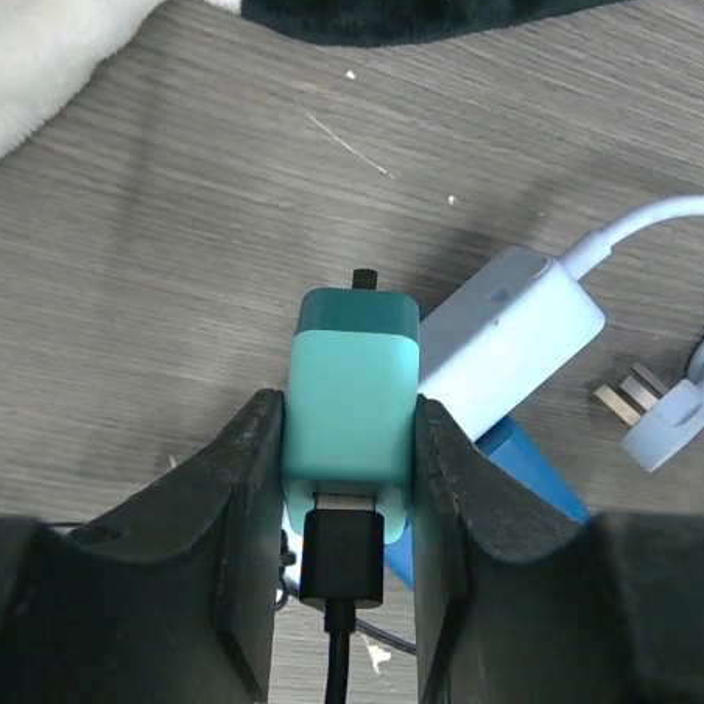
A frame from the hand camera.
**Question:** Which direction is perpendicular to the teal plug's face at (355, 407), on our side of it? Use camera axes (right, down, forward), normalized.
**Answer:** (-0.01, -0.42, -0.91)

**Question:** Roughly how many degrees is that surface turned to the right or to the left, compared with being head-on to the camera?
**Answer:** 1 degree to the left

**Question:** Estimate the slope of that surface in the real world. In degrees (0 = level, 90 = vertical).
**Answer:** 41 degrees

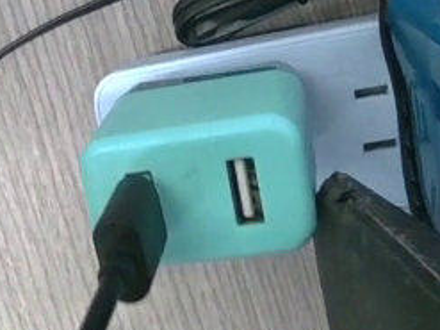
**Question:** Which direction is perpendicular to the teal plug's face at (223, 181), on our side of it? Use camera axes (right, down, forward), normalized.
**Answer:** (-0.01, 0.17, -0.99)

